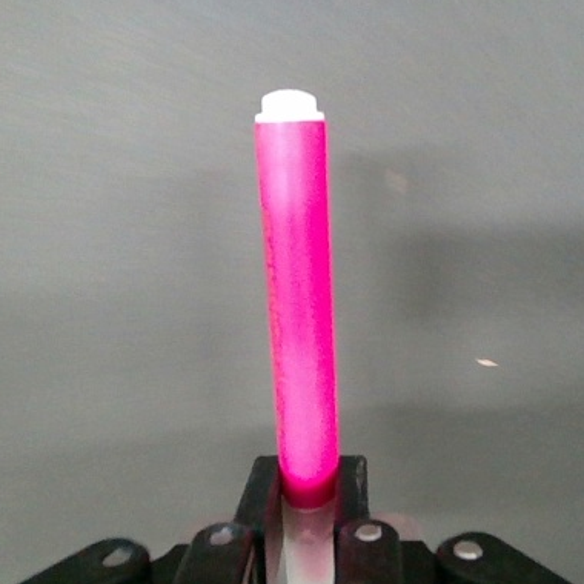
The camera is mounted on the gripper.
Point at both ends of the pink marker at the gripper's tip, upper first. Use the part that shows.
(x=288, y=89) and (x=310, y=508)
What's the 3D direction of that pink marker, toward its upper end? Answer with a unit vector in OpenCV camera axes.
(-0.05, -0.97, -0.25)
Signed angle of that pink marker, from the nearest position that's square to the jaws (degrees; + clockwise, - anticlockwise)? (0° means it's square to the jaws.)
-1
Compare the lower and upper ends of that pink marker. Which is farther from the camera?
the lower end
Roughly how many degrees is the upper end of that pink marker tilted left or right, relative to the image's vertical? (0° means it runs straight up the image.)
3 degrees left
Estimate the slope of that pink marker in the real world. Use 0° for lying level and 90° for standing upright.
2 degrees
